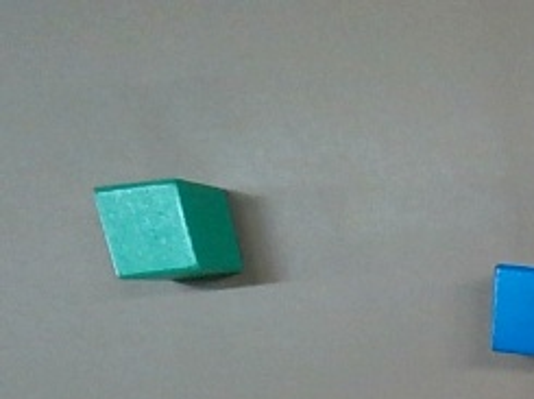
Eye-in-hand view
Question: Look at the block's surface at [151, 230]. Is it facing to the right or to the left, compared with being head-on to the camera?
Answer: left

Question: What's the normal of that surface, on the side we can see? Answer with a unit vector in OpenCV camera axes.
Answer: (-0.42, -0.06, -0.90)

